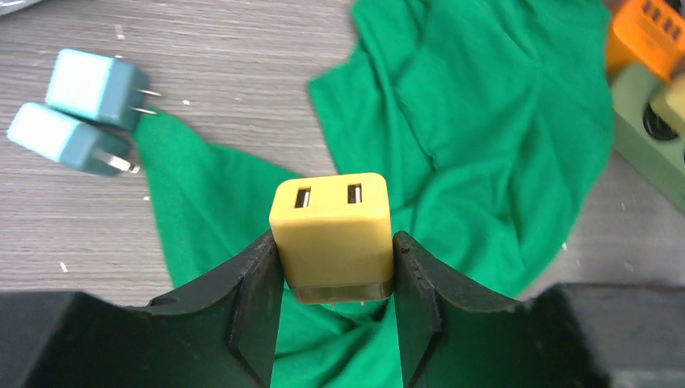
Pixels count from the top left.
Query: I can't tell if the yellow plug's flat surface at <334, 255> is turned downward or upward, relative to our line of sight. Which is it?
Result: Down.
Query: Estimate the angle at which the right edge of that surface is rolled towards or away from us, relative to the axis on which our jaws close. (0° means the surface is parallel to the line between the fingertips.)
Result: Towards by 3°.
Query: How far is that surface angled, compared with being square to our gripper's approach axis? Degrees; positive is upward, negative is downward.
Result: 17
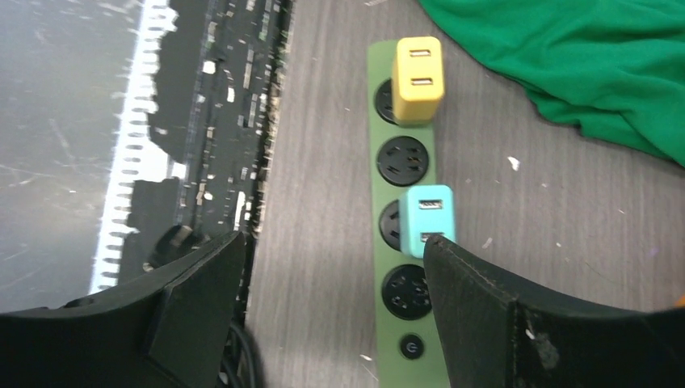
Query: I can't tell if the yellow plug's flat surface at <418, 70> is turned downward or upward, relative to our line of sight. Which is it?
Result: Up.
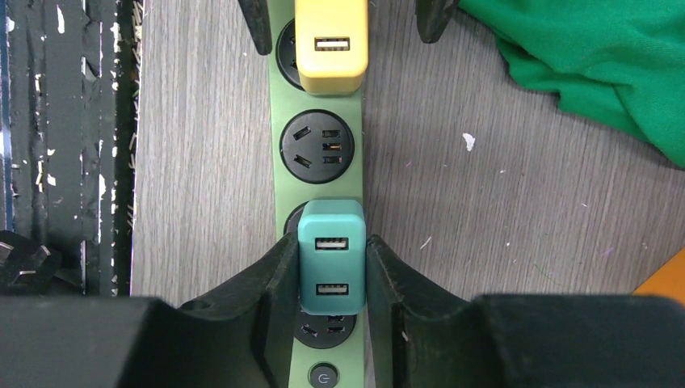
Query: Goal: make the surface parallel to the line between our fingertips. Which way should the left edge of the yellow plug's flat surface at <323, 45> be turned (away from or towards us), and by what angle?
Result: Turn it away from us by 3°.
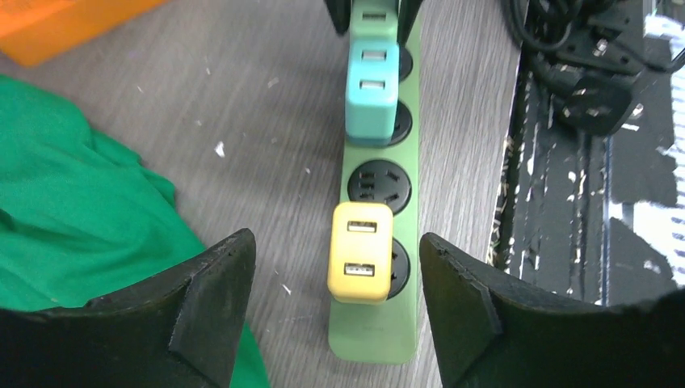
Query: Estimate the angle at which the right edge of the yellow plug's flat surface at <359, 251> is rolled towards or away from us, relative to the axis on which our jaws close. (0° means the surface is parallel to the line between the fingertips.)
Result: Towards by 3°.
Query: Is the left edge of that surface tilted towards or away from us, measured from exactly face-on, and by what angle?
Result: Away by 1°.
